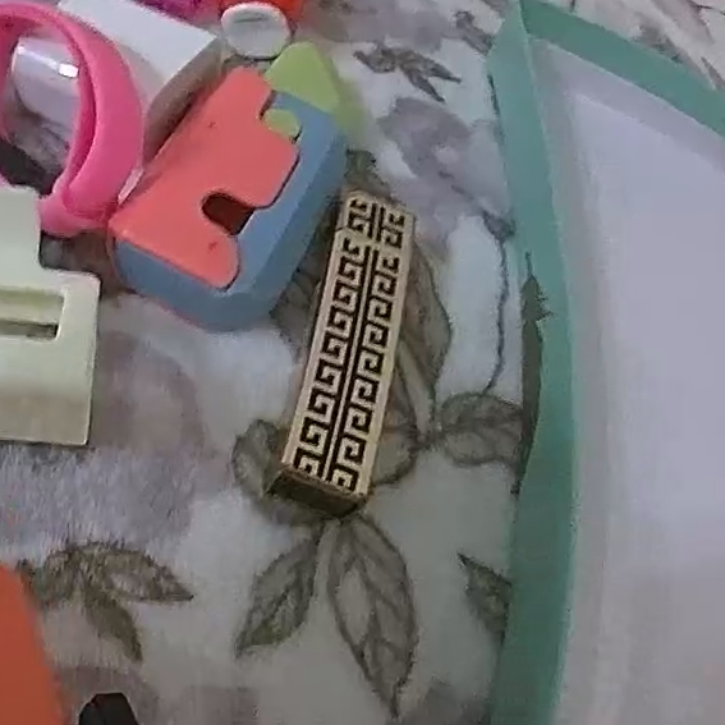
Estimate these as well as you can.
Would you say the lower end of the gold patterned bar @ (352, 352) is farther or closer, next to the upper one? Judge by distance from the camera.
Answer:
Closer.
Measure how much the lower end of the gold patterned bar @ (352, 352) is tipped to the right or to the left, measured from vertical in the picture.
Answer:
To the left by 10 degrees.
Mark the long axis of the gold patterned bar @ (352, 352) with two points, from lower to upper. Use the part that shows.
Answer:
(319, 508) and (376, 194)
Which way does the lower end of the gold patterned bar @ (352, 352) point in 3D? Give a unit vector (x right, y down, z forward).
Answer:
x=-0.17, y=0.83, z=-0.52
